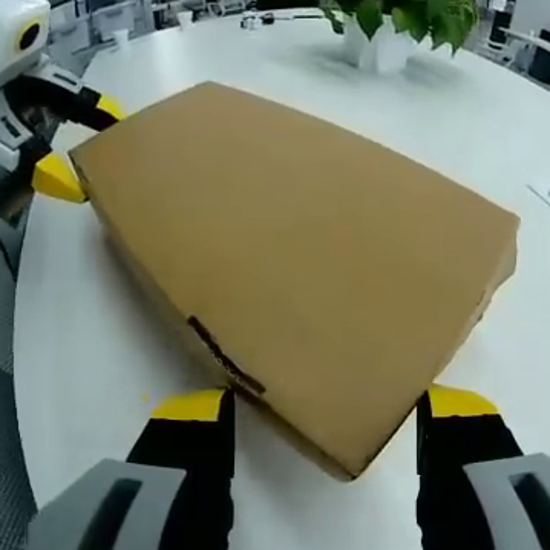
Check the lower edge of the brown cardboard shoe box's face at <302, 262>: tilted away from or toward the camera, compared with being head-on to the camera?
toward the camera
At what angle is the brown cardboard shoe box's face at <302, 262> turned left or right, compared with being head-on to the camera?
3° left
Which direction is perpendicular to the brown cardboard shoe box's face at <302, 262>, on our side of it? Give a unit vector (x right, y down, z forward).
(-0.11, -0.58, -0.80)
